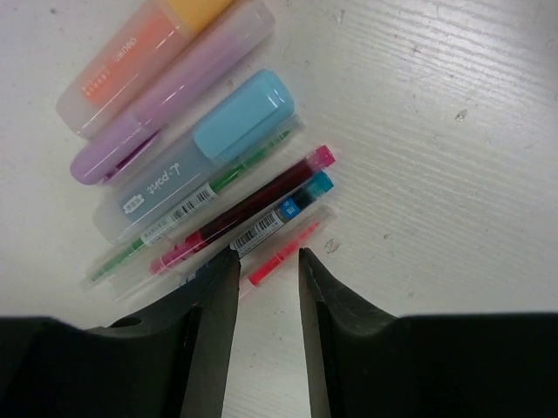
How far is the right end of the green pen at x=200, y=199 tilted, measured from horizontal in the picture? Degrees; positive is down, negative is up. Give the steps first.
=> Ends: right x=303, y=123; left x=85, y=284
Result: -37
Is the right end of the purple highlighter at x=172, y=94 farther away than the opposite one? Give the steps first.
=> Ends: right x=264, y=3; left x=82, y=184
Axis, left to right (right, down, forward): [0.76, -0.58, -0.28]
Result: no
